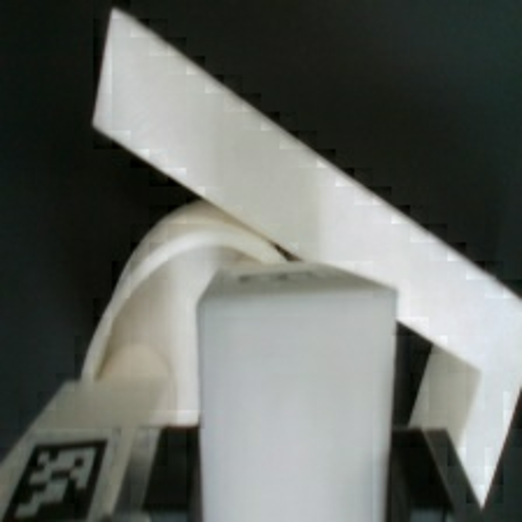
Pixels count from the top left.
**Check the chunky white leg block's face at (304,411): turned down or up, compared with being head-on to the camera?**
Down

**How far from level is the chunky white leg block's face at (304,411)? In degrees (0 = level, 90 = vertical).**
7 deg

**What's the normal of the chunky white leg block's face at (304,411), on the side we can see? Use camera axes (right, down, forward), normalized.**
x=0.05, y=0.22, z=-0.97

